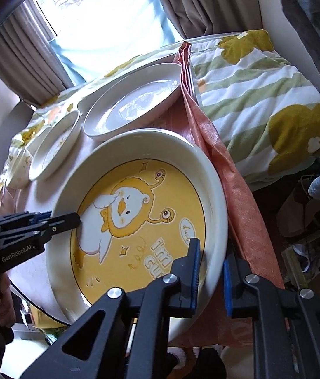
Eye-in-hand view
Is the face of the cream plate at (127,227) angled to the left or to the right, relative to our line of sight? To the left.
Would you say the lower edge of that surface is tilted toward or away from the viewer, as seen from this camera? Toward the viewer.
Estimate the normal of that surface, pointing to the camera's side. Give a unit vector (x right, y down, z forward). (-0.41, -0.42, -0.81)
